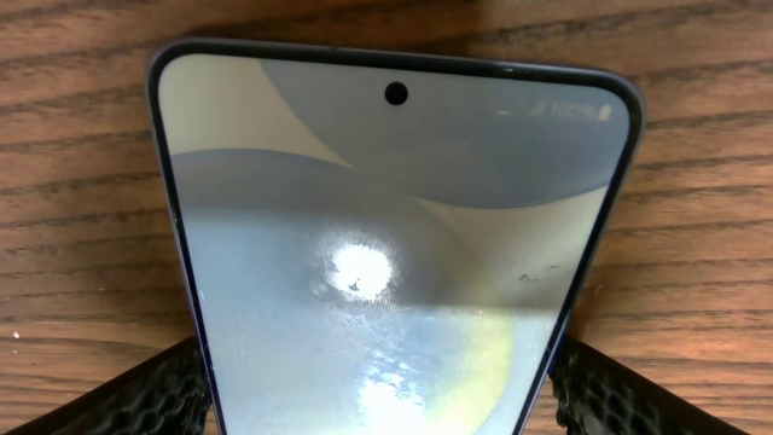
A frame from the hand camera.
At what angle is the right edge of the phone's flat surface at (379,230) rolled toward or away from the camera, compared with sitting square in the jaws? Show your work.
Normal (right, down, forward): [0.00, 0.48, -0.88]
Line between the fingertips: [1.00, 0.01, 0.00]
Result: 0°
